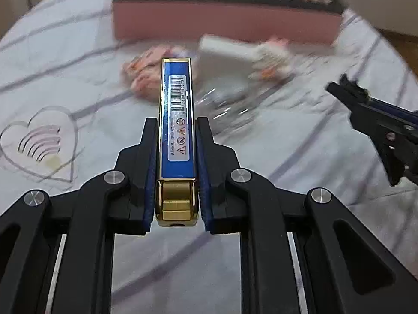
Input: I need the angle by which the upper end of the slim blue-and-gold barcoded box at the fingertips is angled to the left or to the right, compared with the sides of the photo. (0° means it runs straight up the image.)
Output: 0 degrees
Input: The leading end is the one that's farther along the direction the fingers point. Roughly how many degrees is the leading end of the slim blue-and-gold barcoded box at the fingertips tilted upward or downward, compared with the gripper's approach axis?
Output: 33 degrees up
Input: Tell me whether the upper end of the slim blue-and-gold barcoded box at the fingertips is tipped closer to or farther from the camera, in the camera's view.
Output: farther
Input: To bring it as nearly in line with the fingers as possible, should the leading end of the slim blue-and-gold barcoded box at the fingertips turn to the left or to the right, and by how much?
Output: turn it 1 degree left
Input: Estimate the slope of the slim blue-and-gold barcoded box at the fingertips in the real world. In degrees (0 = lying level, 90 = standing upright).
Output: 8 degrees
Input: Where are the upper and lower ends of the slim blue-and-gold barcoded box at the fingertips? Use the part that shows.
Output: <177, 58> and <176, 226>
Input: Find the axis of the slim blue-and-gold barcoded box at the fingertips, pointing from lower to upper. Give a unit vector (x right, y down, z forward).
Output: x=-0.06, y=-0.94, z=0.34
